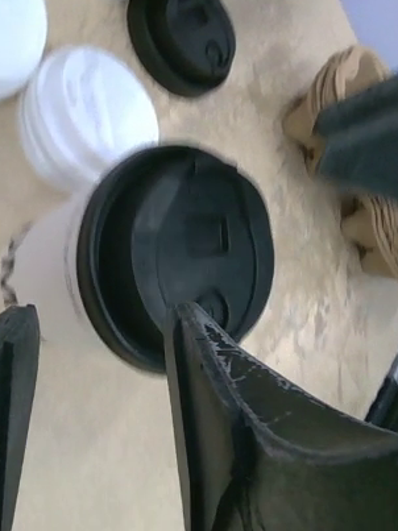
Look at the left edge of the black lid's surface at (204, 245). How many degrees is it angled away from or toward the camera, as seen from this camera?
toward by 41 deg
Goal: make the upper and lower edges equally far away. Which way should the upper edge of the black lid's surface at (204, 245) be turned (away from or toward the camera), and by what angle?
turn it toward the camera by 5 deg
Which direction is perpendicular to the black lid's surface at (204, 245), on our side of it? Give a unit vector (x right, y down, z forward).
[0.65, -0.04, -0.76]
